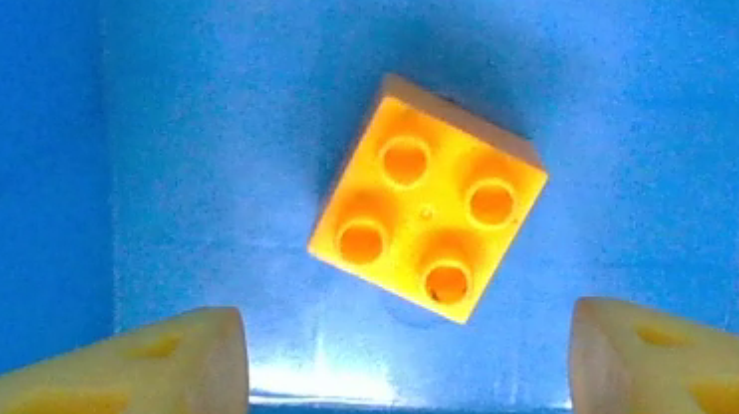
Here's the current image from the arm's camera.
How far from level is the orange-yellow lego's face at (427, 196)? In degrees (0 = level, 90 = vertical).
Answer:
2°
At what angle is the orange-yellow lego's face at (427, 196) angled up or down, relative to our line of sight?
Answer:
down by 19°
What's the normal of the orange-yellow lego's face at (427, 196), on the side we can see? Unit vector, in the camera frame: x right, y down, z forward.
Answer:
x=-0.05, y=0.34, z=-0.94
